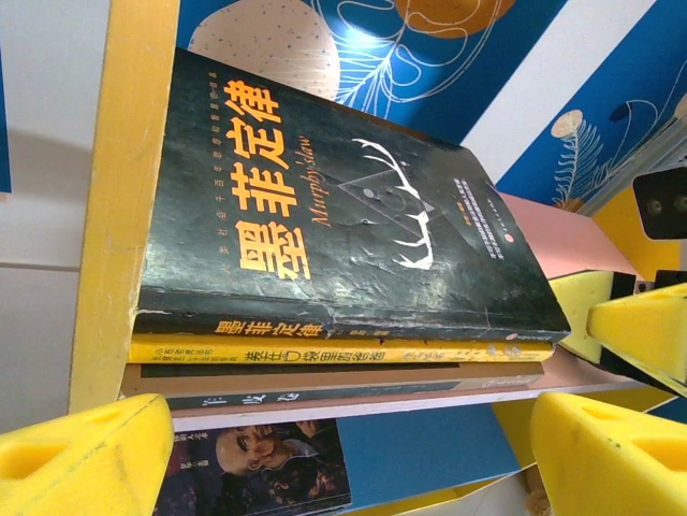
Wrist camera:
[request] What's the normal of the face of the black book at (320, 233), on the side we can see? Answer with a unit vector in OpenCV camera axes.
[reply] (0.46, -0.58, -0.67)
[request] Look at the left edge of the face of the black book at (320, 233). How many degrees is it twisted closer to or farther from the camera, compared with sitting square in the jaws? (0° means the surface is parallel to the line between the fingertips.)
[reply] Closer by 28°.
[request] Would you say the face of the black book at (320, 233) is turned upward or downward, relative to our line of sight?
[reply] Up.
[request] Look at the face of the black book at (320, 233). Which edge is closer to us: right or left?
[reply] Left.
